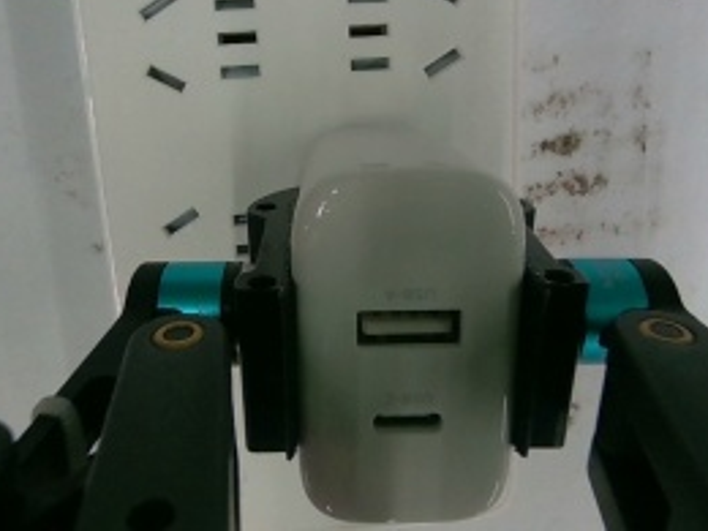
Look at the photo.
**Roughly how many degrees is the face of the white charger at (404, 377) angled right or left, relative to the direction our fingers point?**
right by 1°

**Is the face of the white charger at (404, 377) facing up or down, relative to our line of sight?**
down

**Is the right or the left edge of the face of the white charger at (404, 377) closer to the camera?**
the left edge

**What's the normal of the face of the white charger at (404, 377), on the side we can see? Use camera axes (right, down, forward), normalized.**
[0.08, 0.32, -0.95]

